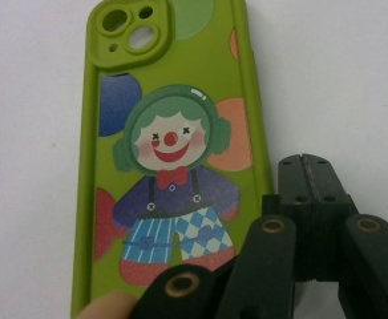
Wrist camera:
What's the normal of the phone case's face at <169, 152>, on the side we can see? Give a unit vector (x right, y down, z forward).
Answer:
(-0.41, -0.27, -0.87)
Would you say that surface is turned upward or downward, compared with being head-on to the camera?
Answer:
Upward
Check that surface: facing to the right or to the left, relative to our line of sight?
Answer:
To the left
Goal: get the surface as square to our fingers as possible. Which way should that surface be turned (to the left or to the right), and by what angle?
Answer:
Turn it 10° to the right
